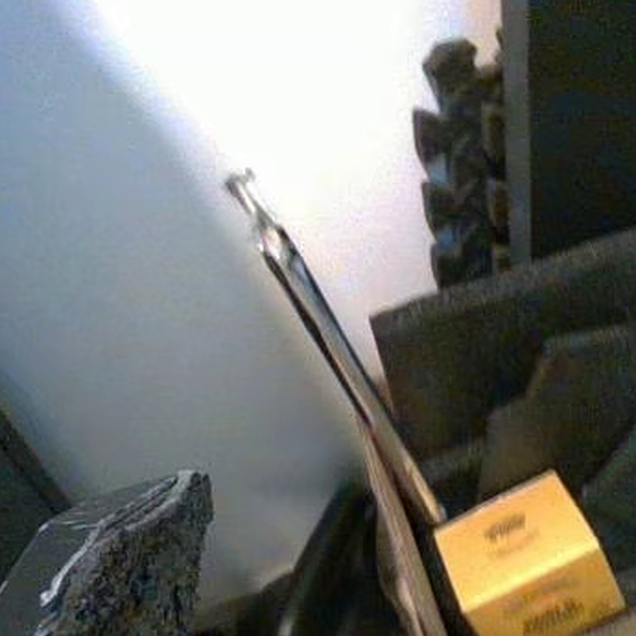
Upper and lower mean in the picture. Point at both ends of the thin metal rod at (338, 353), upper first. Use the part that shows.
(234, 174) and (437, 524)
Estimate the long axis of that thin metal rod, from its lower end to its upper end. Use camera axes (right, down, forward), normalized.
x=-0.46, y=-0.80, z=-0.38
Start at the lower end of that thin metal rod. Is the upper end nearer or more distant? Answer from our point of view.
Nearer.
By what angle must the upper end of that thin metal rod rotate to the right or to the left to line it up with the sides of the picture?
Turn it 30 degrees to the right.
